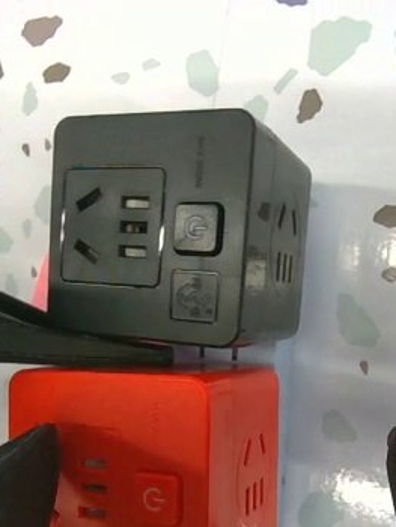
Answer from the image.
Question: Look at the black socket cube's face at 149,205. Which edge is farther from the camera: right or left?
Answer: Left

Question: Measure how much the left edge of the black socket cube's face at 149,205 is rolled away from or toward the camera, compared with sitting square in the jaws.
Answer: Away by 21 deg

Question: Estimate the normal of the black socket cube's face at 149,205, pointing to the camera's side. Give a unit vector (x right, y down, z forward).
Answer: (-0.41, -0.06, -0.91)

